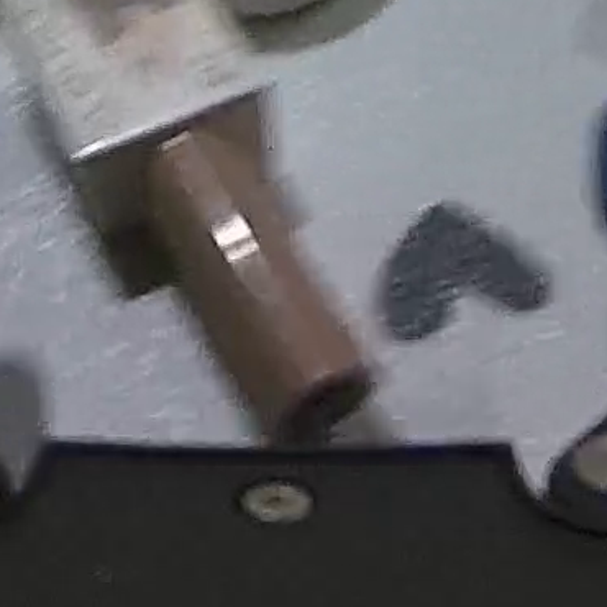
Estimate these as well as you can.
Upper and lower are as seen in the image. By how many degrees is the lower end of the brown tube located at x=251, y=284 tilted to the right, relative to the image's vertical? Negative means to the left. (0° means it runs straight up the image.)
28
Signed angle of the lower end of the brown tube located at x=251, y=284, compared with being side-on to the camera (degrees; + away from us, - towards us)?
-32
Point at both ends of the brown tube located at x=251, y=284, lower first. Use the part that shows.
x=330, y=429 and x=175, y=137
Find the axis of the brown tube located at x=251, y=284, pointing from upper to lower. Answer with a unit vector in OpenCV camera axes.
(0.42, 0.77, -0.49)
